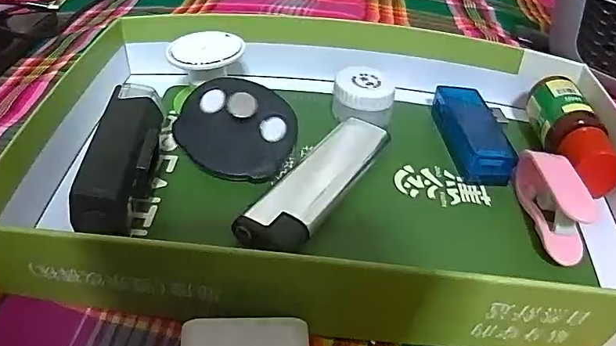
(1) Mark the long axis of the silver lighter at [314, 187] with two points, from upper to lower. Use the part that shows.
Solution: [377, 120] and [251, 255]
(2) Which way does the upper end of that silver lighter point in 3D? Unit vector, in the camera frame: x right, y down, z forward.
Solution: (0.51, -0.52, 0.69)
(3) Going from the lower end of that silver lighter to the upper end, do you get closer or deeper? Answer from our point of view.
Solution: Deeper
